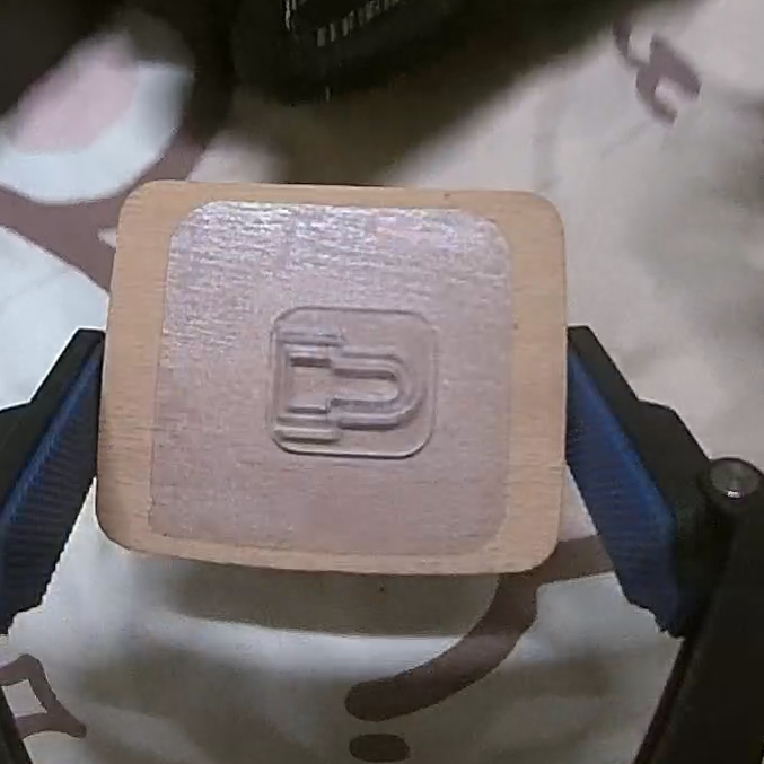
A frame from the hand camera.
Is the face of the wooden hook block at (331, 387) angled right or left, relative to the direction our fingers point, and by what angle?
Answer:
left by 3 degrees
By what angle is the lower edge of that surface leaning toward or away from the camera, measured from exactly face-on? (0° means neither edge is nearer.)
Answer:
away by 1 degree
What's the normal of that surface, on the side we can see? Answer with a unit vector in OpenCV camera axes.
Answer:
[0.04, 0.01, -1.00]
